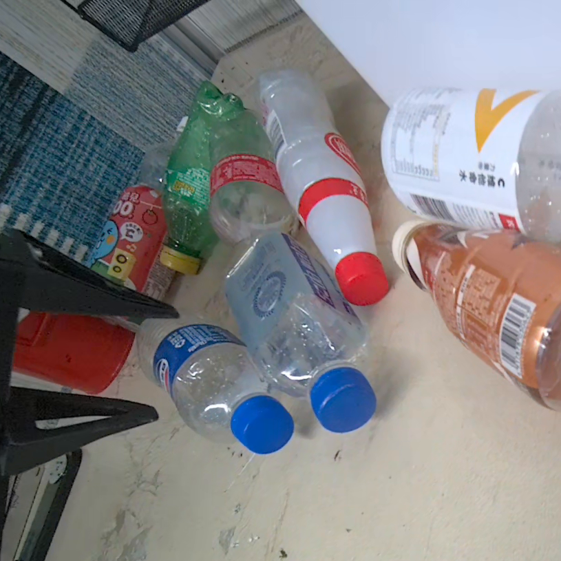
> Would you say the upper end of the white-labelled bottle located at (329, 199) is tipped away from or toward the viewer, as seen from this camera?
away
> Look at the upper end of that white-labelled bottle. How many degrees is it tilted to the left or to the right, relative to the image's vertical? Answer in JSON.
{"direction": "left", "degrees": 22}
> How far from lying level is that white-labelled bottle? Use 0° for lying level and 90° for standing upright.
14 degrees
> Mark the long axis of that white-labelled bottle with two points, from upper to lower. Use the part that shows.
(277, 70) and (371, 304)
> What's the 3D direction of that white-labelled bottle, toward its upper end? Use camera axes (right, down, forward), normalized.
[-0.22, -0.75, 0.62]
